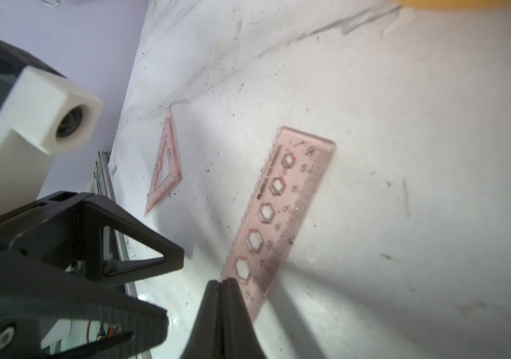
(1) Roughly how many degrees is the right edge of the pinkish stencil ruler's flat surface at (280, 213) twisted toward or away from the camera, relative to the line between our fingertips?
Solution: 49 degrees toward
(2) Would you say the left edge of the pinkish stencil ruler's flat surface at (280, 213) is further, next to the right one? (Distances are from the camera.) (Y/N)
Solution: Y
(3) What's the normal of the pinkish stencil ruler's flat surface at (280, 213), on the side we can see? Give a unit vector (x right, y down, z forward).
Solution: [-0.64, -0.12, -0.76]
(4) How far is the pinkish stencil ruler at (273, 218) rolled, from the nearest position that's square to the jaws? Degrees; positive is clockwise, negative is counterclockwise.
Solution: 20
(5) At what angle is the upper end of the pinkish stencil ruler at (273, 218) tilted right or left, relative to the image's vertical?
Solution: 23 degrees right
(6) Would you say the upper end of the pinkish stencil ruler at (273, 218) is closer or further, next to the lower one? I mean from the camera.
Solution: closer
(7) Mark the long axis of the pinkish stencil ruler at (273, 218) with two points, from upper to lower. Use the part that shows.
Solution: (309, 133) and (235, 309)
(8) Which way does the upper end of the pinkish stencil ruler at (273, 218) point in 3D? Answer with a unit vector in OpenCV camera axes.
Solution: [0.37, -0.91, -0.17]
